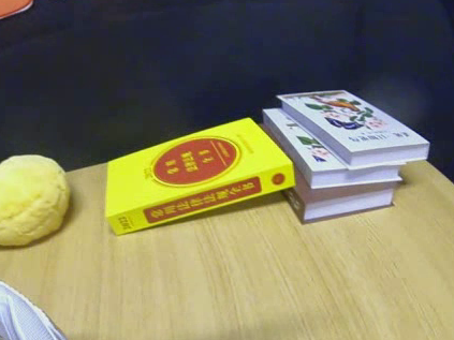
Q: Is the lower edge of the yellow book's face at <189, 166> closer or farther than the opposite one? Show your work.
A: Normal (right, down, forward): [-0.21, -0.80, -0.56]
Result: closer
